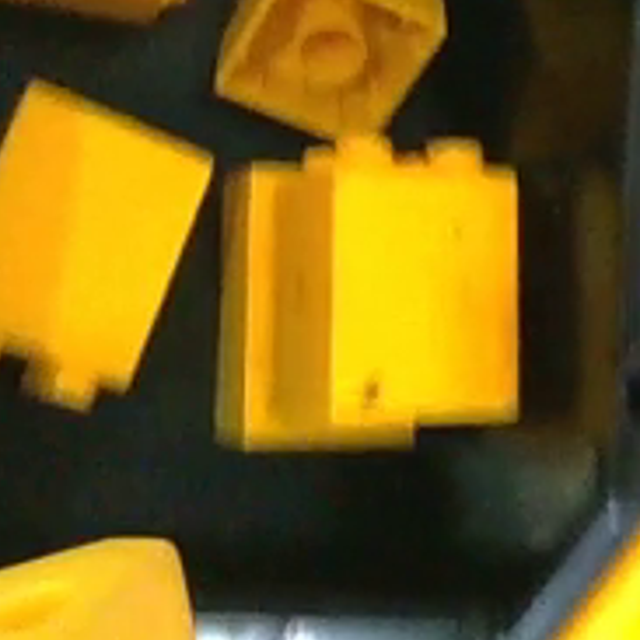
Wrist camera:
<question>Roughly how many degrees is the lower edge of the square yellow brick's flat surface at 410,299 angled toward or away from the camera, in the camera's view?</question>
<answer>5° toward the camera</answer>
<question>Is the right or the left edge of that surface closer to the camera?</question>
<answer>the left edge</answer>
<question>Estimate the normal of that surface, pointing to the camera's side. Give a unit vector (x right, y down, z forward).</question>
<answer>(0.28, -0.06, -0.96)</answer>
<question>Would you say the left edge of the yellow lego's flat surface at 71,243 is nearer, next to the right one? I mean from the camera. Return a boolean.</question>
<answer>true</answer>
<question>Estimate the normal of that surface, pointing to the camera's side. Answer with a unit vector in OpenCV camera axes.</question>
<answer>(0.34, -0.05, -0.94)</answer>
